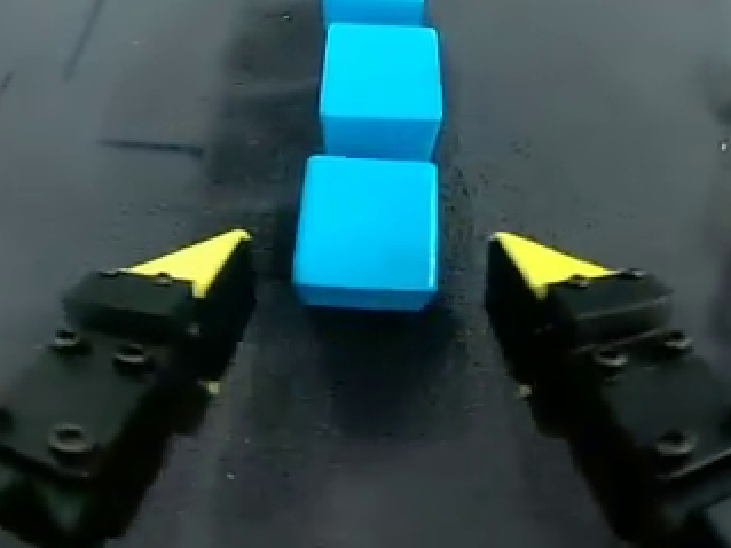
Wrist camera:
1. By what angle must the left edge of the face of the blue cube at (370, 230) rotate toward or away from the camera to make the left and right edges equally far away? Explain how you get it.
Normal (right, down, forward): [-0.01, -0.23, -0.97]
Result: 0 degrees
